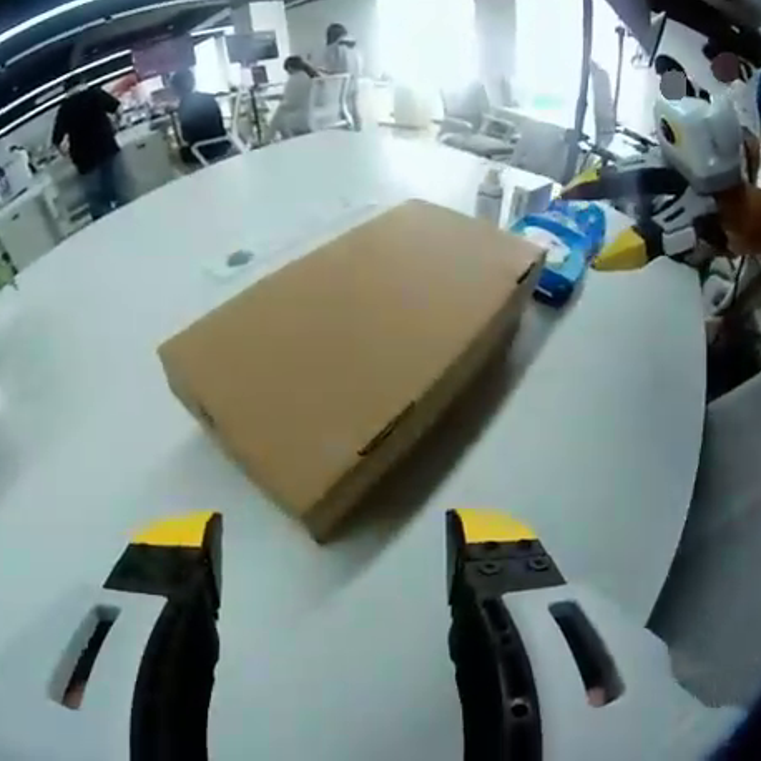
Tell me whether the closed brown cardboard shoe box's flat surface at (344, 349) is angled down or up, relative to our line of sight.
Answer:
Up.
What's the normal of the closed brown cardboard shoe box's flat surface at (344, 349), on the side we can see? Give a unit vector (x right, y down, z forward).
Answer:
(0.02, -0.60, -0.80)
